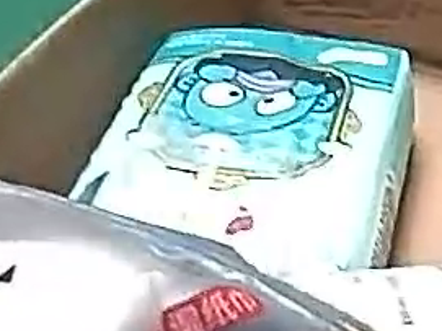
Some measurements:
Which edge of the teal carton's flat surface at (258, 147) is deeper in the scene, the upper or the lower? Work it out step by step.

Normal (right, down, forward): x=0.01, y=-0.79, z=-0.61
Result: the upper edge

